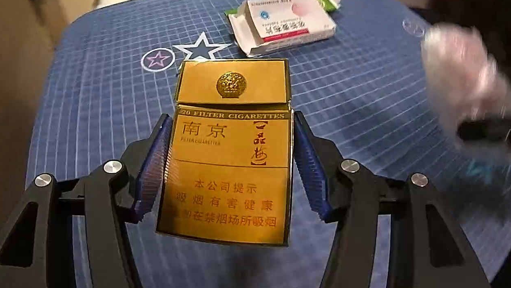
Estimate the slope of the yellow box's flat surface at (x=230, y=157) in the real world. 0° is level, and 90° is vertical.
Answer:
19°.
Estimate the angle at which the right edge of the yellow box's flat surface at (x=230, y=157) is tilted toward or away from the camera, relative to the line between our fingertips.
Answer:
Toward the camera by 8°.
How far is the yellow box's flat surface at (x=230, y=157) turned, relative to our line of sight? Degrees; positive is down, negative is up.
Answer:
-9
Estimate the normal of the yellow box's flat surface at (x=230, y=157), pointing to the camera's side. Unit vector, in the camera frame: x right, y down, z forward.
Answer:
(-0.03, -0.21, -0.98)
